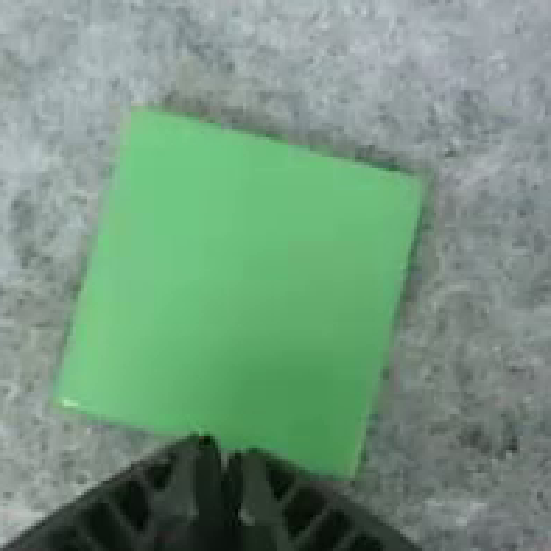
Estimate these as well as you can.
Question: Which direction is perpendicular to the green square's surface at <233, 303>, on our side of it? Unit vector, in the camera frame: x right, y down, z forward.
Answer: (0.12, -0.05, -0.99)

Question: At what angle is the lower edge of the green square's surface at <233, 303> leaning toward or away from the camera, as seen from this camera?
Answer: Toward the camera by 2 degrees

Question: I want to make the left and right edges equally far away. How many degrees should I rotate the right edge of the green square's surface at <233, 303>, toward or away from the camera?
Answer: Turn it toward the camera by 5 degrees

